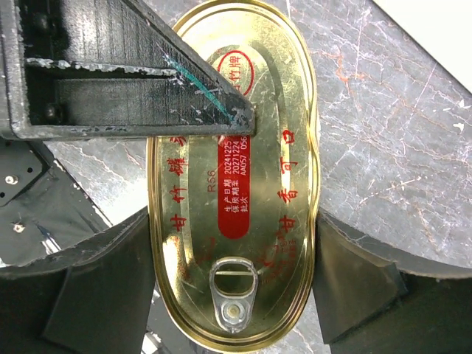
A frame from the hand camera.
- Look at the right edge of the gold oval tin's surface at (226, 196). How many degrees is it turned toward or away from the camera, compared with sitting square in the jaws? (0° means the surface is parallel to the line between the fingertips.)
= Toward by 4 degrees
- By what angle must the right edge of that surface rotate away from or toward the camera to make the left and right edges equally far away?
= Turn it away from the camera by 6 degrees
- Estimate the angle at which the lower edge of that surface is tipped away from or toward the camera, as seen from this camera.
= Away by 5 degrees
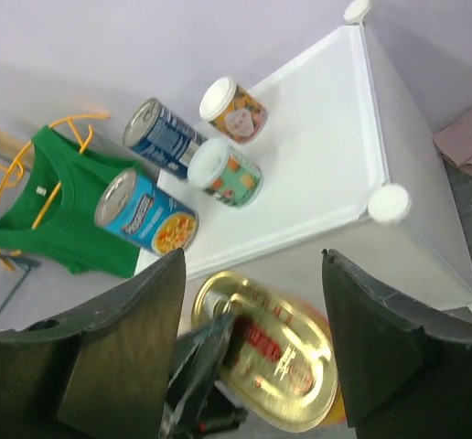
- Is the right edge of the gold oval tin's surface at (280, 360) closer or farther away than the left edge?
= Closer
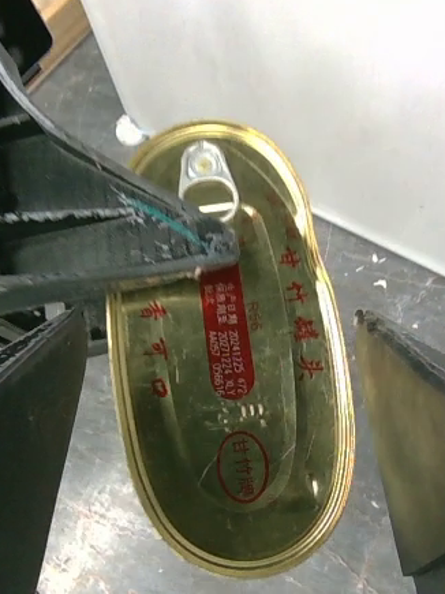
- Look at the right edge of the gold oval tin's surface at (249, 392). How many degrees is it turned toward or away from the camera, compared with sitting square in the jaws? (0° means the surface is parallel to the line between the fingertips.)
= Toward by 5 degrees
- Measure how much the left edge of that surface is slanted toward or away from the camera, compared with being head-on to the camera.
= Away by 2 degrees
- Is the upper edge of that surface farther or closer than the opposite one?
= Farther
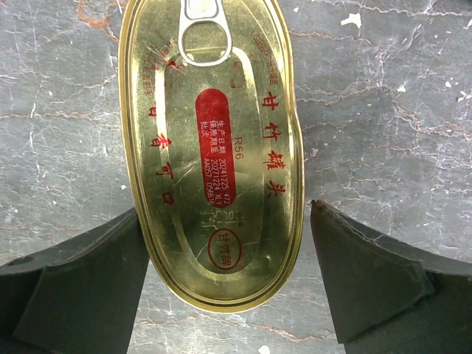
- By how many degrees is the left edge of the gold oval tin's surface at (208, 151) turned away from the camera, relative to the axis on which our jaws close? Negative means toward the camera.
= -1
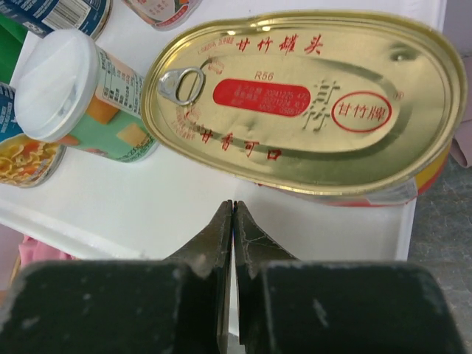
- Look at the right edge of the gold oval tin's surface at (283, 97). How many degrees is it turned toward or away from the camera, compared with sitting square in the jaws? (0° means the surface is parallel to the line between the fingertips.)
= Toward by 29 degrees
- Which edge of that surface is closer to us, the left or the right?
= Right
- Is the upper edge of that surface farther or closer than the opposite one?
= Farther
